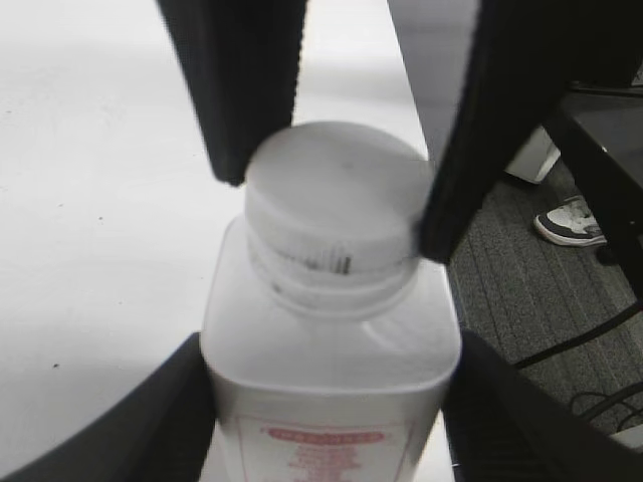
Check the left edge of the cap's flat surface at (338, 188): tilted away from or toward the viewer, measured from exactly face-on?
toward
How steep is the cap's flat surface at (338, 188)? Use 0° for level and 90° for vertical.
6 degrees
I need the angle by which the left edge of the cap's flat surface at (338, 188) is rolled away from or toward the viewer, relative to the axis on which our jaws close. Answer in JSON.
{"direction": "toward", "degrees": 7}
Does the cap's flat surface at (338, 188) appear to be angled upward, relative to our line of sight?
yes
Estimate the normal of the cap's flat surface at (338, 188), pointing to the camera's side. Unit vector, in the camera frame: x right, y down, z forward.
x=0.12, y=-0.61, z=-0.78
